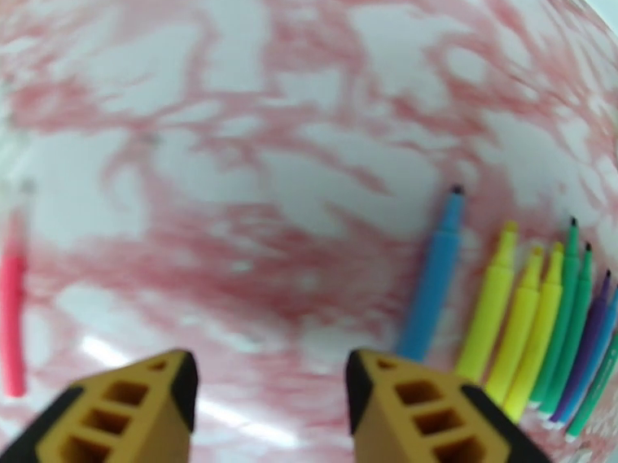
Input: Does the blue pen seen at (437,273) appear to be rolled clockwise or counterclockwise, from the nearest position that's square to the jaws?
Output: CW.
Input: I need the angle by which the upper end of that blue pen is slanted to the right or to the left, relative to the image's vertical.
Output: 16° right.
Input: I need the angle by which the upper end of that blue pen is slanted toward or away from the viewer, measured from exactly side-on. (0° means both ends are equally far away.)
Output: 5° away.
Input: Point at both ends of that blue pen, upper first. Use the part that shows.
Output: (458,185) and (408,358)
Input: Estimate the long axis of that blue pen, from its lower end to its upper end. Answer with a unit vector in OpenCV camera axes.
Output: [0.30, -0.95, 0.09]
